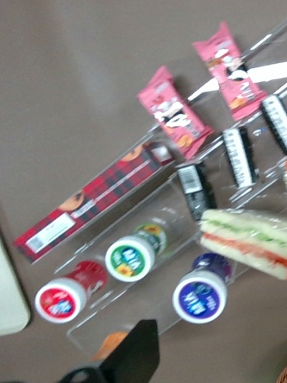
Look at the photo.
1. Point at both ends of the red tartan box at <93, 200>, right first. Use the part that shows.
<154, 155> and <21, 252>
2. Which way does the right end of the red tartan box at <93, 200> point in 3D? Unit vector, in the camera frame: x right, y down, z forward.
x=0.73, y=-0.57, z=-0.38
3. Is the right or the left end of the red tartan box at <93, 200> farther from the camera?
The left end.
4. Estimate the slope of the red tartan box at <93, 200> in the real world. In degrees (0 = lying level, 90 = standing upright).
0 degrees.
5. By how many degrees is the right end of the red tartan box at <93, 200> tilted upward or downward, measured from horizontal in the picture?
Upward by 36 degrees.
